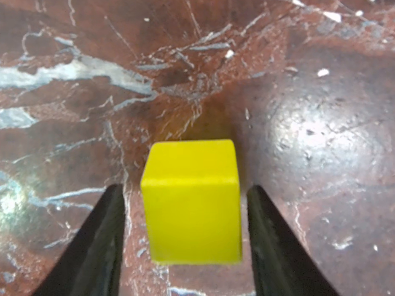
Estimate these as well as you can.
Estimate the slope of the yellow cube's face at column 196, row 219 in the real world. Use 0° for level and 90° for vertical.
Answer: 5°.
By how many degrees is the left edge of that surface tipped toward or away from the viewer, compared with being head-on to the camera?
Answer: Away by 2°.
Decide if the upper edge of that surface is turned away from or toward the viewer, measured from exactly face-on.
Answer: Toward.
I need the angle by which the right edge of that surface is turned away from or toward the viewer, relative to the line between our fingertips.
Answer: Toward by 4°.
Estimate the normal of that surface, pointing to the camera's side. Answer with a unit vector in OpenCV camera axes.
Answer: x=-0.03, y=0.49, z=-0.87
